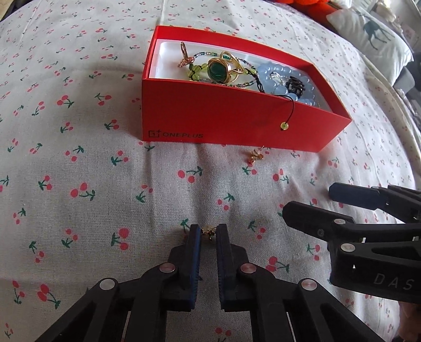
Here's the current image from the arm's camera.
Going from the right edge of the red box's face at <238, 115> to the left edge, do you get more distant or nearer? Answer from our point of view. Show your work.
Normal (right, down, forward): (0.12, 0.88, -0.47)
Result: nearer
